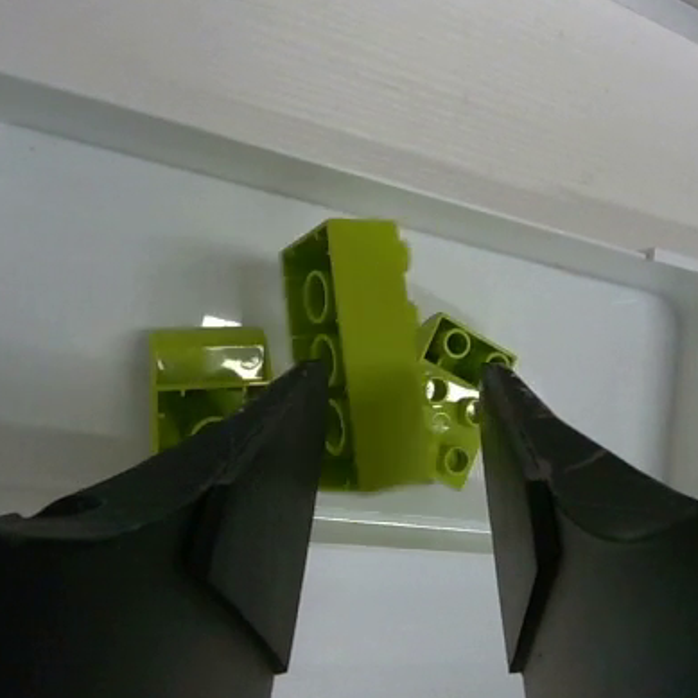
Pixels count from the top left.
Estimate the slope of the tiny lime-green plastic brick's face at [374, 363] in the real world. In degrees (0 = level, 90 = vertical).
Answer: 14°
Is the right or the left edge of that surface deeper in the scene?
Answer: the right edge
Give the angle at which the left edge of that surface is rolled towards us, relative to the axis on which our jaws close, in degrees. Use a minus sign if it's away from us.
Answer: 20
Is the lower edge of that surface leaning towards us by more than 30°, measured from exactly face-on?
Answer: nope
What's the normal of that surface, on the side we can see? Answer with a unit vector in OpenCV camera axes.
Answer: [0.21, -0.25, -0.94]
